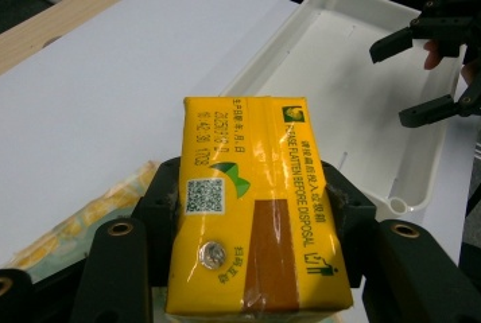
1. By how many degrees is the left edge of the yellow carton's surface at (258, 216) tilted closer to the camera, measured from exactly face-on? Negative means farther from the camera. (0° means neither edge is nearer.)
10
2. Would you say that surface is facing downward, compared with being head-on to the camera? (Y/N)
N
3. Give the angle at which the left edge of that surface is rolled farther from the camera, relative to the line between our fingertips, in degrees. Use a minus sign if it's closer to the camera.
-3
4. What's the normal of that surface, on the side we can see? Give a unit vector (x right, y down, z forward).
[0.11, -0.54, -0.83]
